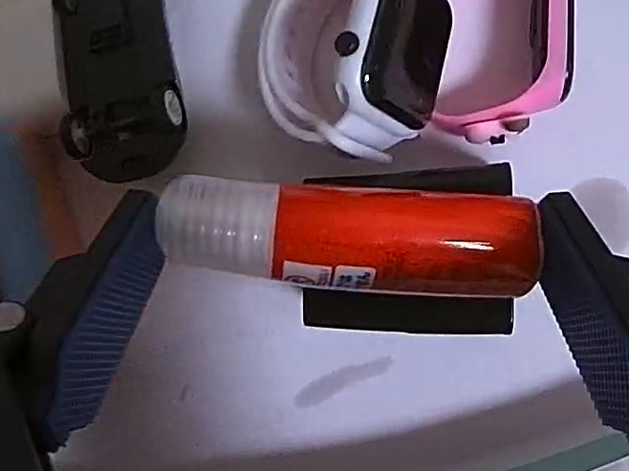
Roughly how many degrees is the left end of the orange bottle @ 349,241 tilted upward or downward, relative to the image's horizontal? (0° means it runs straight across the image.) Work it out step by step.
Ends: left 157,215; right 542,252
Result: 6° up

